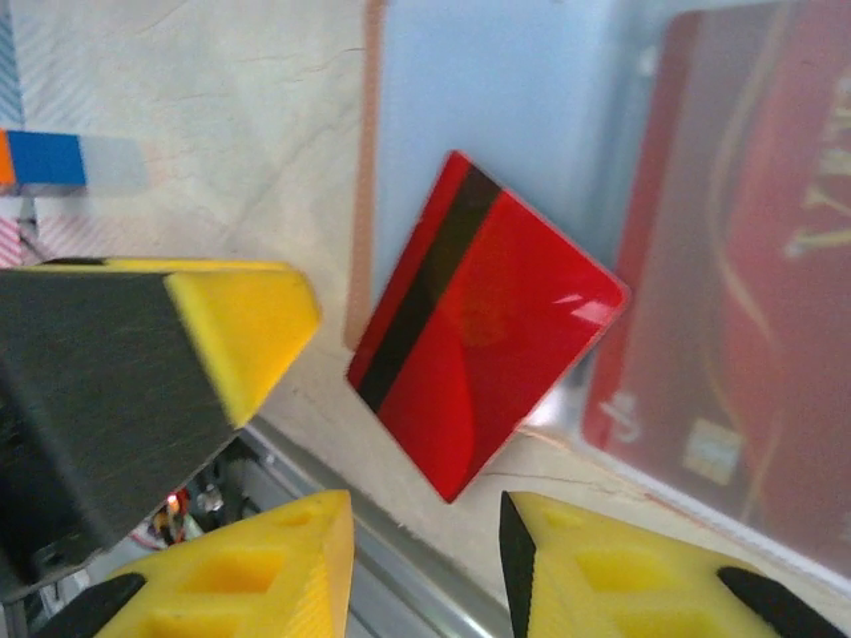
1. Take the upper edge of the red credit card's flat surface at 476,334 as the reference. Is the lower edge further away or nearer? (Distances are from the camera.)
further away
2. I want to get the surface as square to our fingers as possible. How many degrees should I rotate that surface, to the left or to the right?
turn it 43° right
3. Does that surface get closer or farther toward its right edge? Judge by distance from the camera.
closer
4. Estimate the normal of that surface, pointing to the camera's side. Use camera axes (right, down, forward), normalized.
x=-0.67, y=0.19, z=-0.72
